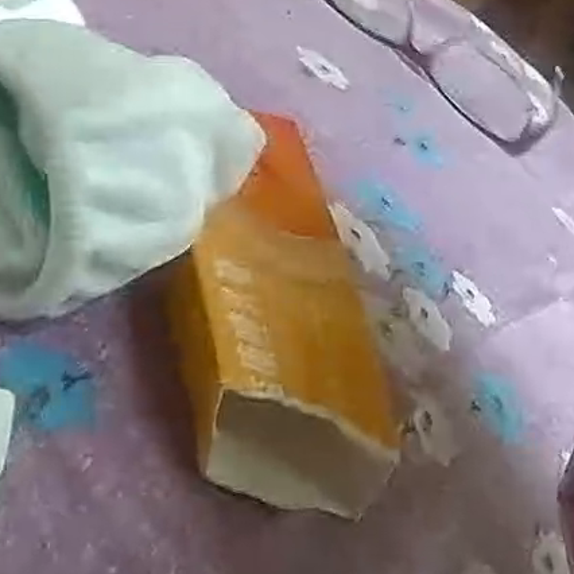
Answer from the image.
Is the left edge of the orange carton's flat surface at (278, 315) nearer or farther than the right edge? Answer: Nearer
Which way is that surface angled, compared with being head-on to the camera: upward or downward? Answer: Up
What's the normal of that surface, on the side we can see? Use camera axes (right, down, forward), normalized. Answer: x=0.55, y=-0.63, z=-0.55
